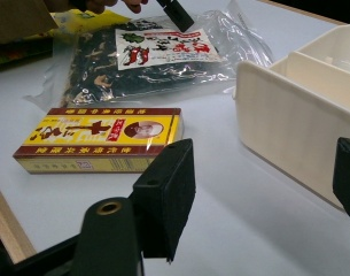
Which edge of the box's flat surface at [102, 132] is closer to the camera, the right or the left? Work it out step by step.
Normal (right, down, forward): x=-0.16, y=-0.69, z=-0.70
Result: the right edge
